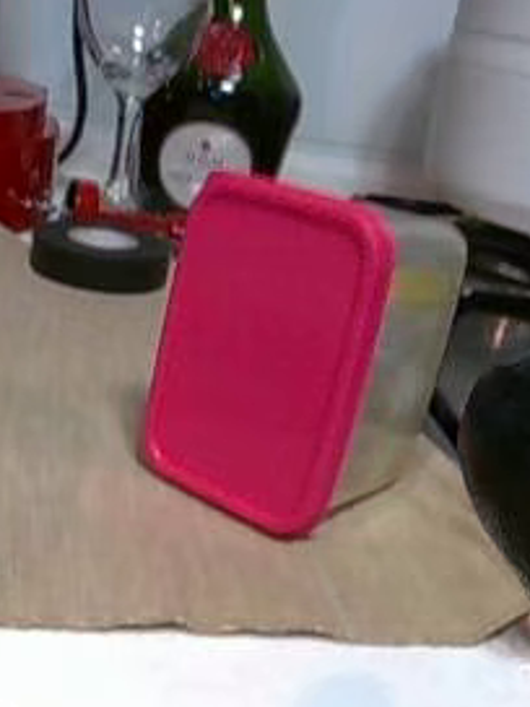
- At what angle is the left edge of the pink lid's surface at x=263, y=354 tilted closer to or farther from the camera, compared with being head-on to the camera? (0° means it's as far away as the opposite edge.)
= 31 deg farther from the camera.
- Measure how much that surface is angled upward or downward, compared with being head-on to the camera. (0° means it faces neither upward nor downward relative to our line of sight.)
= 5 deg downward.
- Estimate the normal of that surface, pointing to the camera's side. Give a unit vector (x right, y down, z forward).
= [-0.52, 0.07, -0.85]
